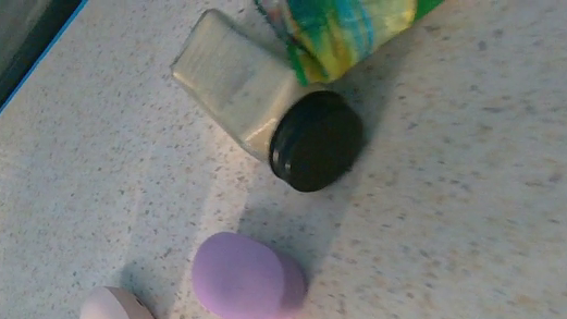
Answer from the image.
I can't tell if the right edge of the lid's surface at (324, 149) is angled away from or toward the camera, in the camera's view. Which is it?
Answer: Away.
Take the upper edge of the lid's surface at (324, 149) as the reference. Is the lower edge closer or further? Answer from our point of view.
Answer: Further.
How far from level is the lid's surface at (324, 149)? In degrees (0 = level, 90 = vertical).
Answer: 85°.
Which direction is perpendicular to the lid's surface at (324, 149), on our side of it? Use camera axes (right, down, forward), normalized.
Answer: [0.51, 0.49, -0.71]
